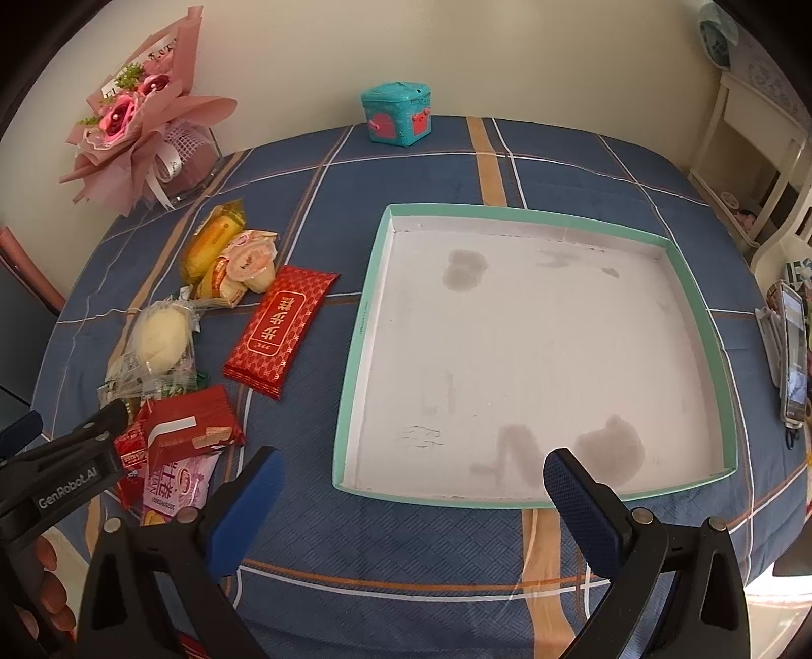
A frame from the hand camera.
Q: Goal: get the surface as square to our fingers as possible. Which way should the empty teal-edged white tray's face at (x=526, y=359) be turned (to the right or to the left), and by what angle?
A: Turn it to the right by 6 deg
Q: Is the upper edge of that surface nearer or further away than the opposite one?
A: Further away
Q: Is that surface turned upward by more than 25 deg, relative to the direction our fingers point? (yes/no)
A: Yes
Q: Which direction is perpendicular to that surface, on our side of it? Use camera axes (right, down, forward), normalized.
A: [-0.10, -0.51, -0.86]
